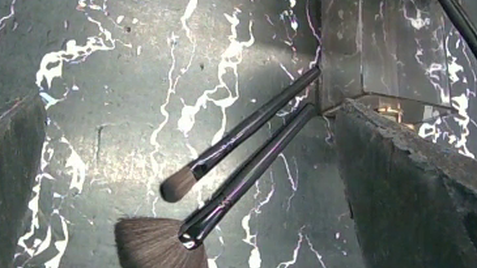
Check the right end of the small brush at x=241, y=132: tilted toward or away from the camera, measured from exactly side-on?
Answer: away from the camera
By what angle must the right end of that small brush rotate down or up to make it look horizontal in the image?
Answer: turn it down by 39 degrees
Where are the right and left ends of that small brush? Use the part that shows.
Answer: x=319, y=68 and x=162, y=197
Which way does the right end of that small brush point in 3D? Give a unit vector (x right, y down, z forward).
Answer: x=0.71, y=-0.58, z=0.39
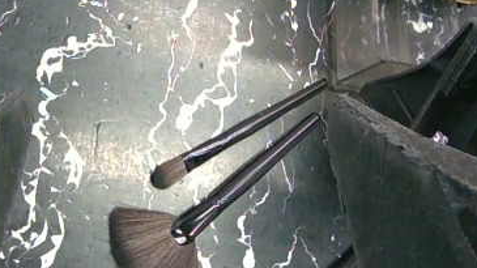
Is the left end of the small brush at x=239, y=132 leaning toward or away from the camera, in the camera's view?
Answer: toward the camera
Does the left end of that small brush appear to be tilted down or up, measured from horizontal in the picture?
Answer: down
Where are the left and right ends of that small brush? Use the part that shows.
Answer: x=151, y=182 and x=326, y=81
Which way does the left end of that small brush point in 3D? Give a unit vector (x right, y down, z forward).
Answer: x=-0.79, y=0.46, z=-0.41
